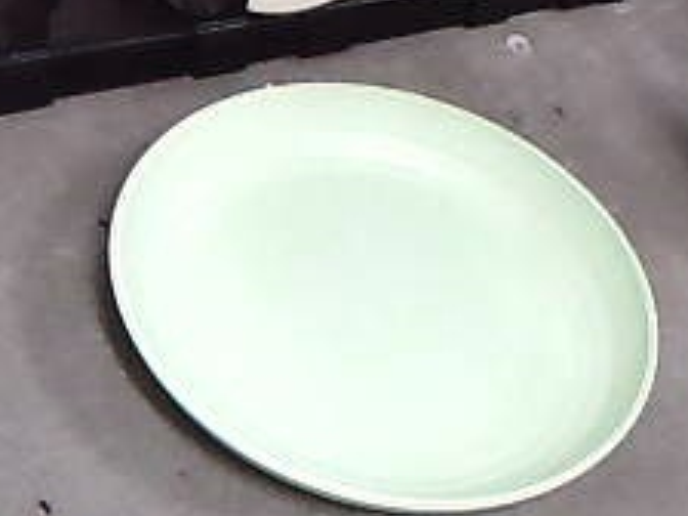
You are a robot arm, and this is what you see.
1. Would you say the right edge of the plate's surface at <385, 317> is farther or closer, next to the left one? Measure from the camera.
Farther.
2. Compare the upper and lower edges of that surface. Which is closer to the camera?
Lower.
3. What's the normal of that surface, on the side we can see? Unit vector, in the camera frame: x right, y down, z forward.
x=0.18, y=-0.65, z=-0.74
